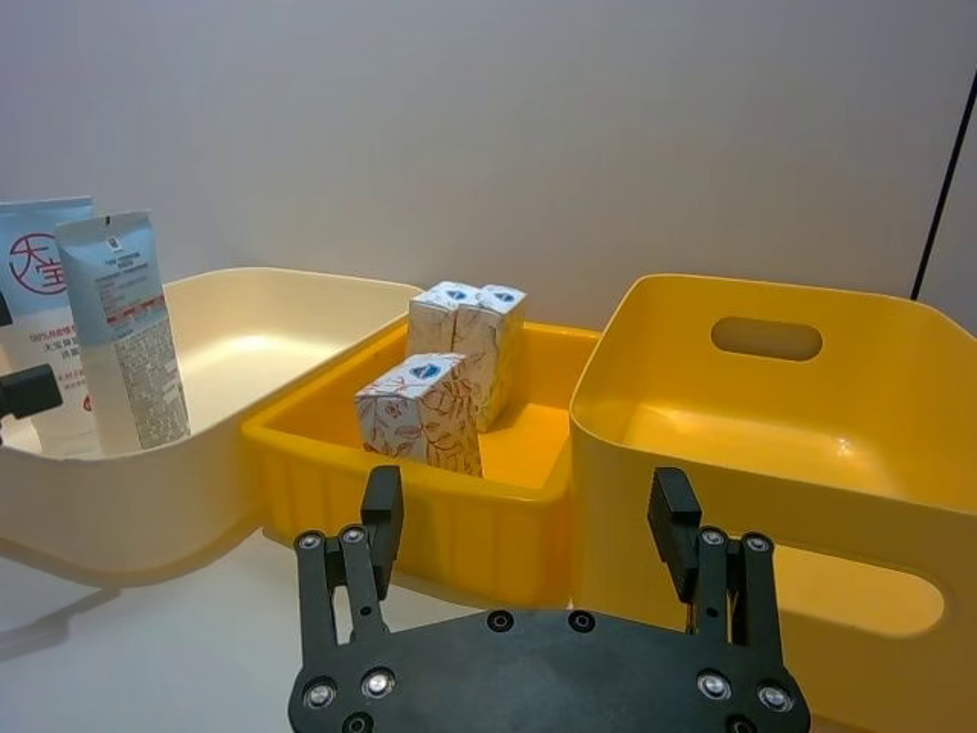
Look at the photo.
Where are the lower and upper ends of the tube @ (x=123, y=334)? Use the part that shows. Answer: (x=148, y=448) and (x=96, y=214)
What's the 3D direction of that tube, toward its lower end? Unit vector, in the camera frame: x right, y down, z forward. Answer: [0.04, 0.95, 0.30]
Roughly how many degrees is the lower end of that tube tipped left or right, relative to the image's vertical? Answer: 12° right.
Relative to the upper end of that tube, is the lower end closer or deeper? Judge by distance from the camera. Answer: Deeper.
